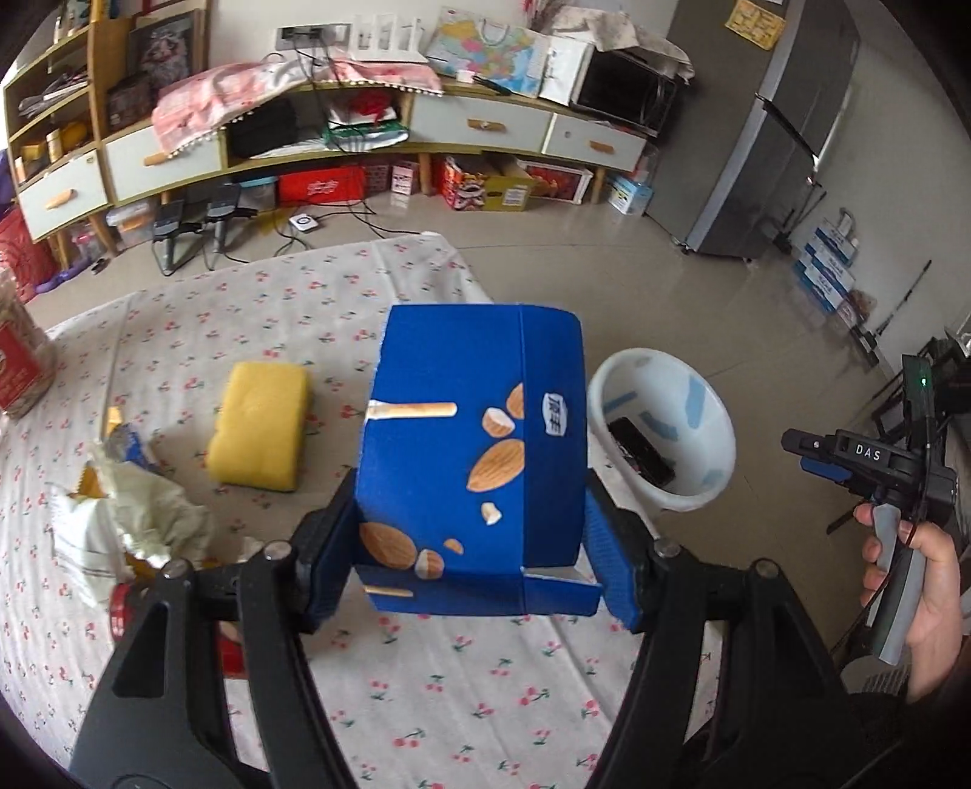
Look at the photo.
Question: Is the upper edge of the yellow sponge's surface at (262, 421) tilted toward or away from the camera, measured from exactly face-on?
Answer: away from the camera

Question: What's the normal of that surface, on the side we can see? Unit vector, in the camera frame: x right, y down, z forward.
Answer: (0.24, -0.54, -0.81)

